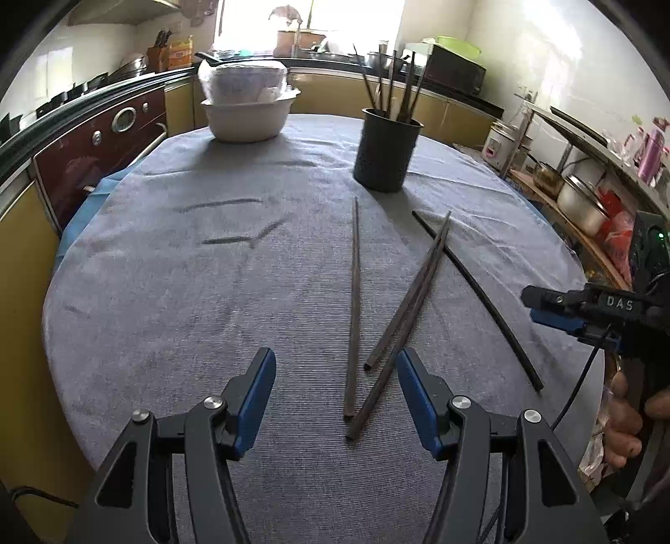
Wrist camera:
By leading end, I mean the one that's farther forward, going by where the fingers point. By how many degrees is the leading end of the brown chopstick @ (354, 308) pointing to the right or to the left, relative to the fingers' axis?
right by 5 degrees
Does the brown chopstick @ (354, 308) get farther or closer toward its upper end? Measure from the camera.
farther
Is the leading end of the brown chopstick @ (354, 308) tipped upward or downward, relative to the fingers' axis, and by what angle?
up by 35 degrees
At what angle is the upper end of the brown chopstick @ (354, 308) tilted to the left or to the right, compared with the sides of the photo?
right by 2 degrees
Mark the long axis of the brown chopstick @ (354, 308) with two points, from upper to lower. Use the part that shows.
(356, 197) and (350, 418)
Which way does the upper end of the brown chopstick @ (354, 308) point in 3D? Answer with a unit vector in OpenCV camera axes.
x=0.07, y=-0.72, z=0.69
